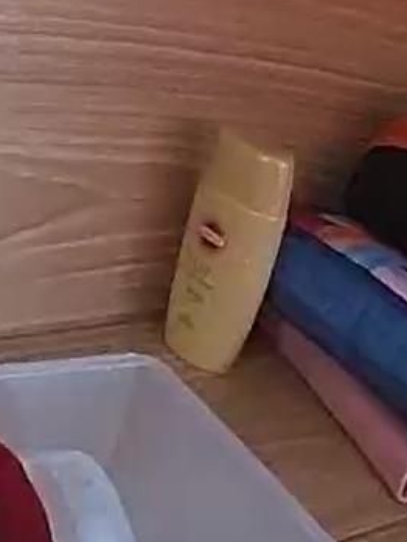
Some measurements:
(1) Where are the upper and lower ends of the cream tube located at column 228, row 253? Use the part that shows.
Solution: column 259, row 136 and column 196, row 370
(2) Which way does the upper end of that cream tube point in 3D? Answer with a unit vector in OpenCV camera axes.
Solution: x=0.25, y=-0.90, z=-0.34
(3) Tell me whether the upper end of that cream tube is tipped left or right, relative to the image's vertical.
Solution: Right
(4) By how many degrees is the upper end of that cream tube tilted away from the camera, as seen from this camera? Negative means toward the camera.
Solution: -19
